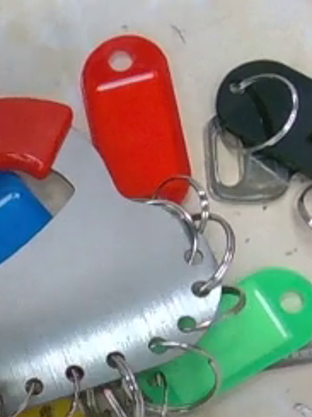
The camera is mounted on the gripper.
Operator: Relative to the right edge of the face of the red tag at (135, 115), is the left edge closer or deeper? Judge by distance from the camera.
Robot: closer
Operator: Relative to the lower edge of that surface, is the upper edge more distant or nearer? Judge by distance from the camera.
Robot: more distant
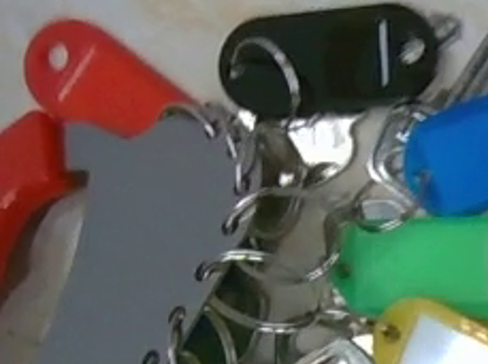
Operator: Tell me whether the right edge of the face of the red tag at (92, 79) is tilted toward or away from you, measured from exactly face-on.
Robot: toward
